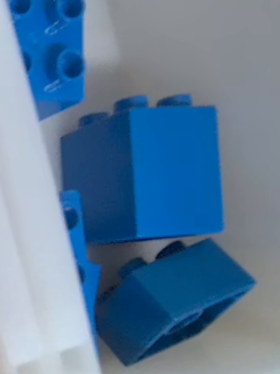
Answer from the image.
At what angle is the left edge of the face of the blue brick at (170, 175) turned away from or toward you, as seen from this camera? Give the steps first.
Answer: Normal (right, down, forward): [0.65, -0.14, -0.75]
Result: 43 degrees toward
